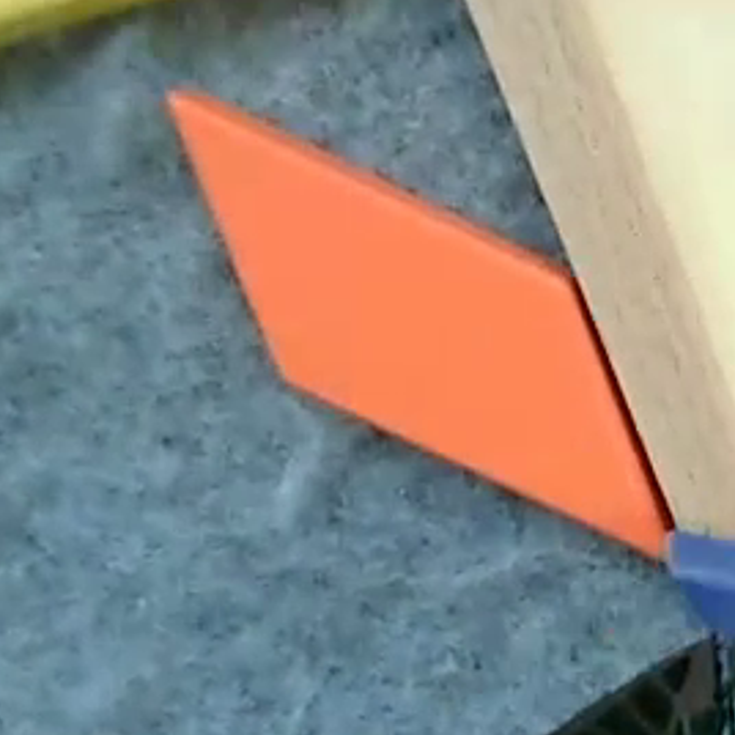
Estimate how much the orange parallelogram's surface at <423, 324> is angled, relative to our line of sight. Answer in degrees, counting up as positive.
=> -7
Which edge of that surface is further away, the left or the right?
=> left
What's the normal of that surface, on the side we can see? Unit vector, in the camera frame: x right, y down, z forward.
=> x=-0.38, y=0.14, z=-0.92
